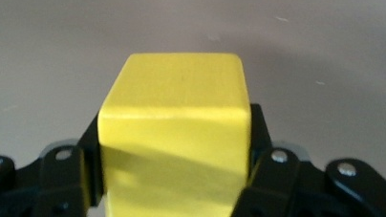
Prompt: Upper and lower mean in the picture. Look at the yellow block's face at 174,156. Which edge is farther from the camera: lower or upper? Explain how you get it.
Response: Normal (right, down, forward): x=-0.04, y=0.48, z=-0.88
Result: lower

